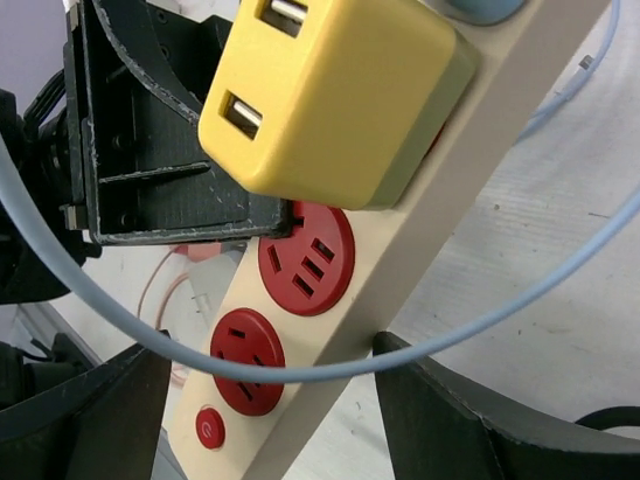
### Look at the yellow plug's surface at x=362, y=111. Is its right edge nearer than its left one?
no

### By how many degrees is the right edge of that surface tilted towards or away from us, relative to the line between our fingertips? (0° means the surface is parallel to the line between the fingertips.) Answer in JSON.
{"direction": "away", "degrees": 29}

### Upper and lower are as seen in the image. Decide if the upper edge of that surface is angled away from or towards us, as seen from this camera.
towards

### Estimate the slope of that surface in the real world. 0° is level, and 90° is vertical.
88 deg

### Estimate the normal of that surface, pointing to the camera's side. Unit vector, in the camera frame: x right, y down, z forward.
x=0.54, y=0.54, z=-0.64

